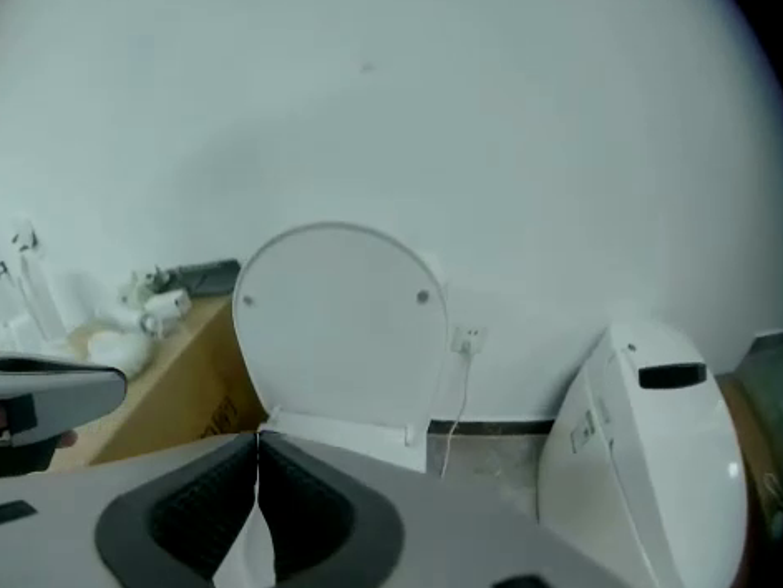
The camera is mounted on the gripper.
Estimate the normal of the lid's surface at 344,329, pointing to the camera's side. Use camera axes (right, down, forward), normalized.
x=0.05, y=0.43, z=-0.90

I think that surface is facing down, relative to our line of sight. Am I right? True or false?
true

